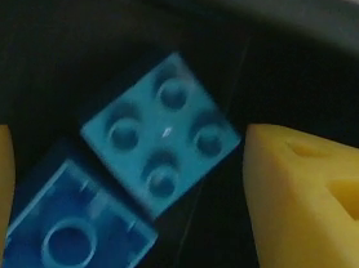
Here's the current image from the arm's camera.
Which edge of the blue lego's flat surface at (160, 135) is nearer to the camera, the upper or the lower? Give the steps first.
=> Normal (right, down, forward): (0.34, 0.25, -0.90)
Result: upper
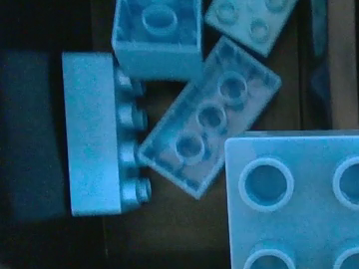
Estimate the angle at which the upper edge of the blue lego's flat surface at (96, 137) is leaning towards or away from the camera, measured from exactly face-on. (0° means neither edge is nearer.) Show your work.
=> Normal (right, down, forward): (-0.17, -0.09, -0.98)
Result: away by 5°
